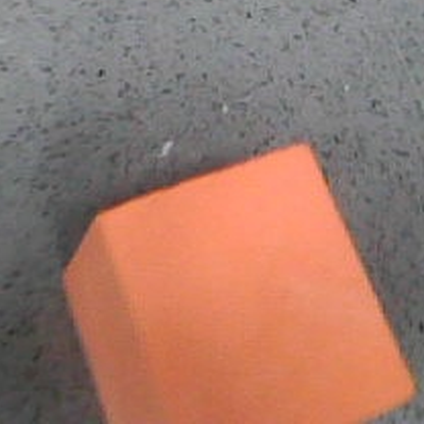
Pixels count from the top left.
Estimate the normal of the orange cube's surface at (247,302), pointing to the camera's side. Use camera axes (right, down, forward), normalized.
(0.25, -0.34, -0.91)
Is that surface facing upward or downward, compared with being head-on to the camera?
Up.
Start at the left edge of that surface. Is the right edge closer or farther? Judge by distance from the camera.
Farther.
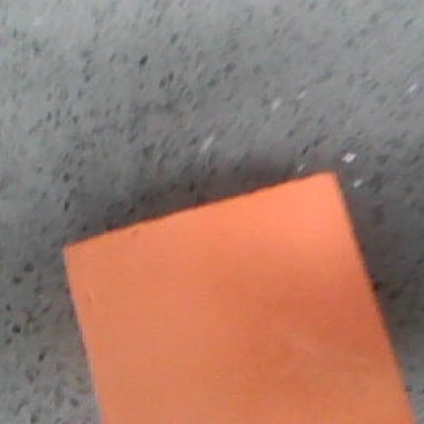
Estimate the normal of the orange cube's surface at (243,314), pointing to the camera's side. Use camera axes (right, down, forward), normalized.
(0.10, -0.23, -0.97)
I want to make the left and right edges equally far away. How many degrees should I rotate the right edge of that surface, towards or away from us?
Turn it 8 deg towards us.
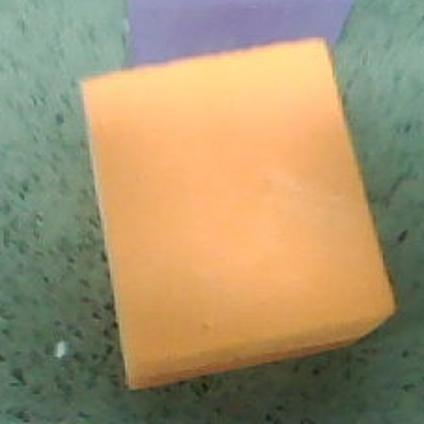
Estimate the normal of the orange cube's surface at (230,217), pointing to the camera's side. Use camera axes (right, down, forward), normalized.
(0.06, -0.24, -0.97)
